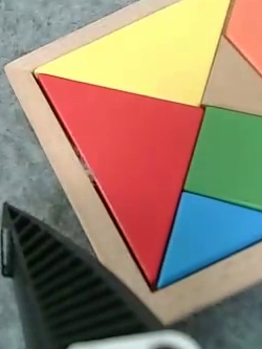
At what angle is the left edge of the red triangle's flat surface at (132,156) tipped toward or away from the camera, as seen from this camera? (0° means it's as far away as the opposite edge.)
toward the camera by 2°
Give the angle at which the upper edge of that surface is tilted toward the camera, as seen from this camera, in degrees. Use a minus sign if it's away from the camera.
-21
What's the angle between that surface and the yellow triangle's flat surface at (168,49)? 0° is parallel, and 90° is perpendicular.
2°
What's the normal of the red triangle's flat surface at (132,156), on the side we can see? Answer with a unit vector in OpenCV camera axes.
[0.02, -0.33, -0.94]
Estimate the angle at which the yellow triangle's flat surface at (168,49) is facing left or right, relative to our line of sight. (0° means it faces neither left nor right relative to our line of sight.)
right by 4°
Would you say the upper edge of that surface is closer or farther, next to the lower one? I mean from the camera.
farther
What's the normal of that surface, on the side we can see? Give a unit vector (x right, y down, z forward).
[0.02, -0.36, -0.93]
